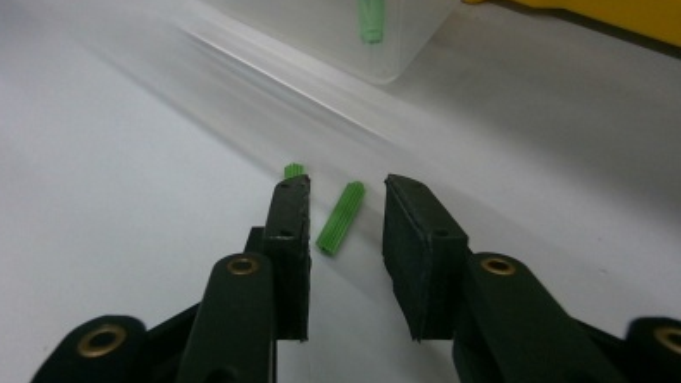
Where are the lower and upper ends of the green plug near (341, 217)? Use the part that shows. (323, 253) and (360, 181)
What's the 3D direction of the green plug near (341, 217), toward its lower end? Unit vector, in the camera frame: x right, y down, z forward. x=-0.44, y=0.83, z=-0.34
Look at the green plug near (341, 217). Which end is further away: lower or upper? the upper end
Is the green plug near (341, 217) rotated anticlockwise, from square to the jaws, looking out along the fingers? no
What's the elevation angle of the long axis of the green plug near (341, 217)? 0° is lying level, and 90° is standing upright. 0°
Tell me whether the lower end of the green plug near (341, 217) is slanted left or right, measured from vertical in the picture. left
